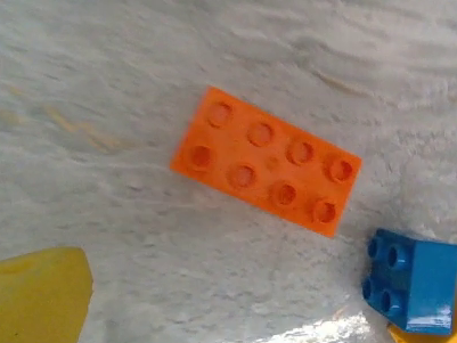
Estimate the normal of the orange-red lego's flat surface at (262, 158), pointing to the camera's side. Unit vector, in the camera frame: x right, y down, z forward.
[0.11, 0.04, -0.99]
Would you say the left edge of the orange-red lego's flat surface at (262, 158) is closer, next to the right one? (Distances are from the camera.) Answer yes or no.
Yes.
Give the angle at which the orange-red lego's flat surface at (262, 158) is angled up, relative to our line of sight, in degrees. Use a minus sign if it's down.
-1
